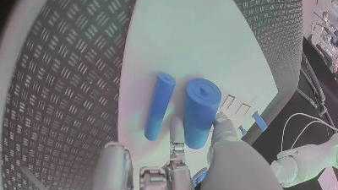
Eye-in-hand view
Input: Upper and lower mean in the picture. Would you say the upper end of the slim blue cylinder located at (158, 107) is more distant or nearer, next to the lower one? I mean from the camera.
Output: Nearer
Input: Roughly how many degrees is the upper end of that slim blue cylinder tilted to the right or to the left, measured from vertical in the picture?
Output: 16° right
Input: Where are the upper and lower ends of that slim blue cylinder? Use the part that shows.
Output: (168, 74) and (149, 140)
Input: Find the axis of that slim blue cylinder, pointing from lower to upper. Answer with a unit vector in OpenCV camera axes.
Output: x=0.35, y=-0.83, z=-0.45
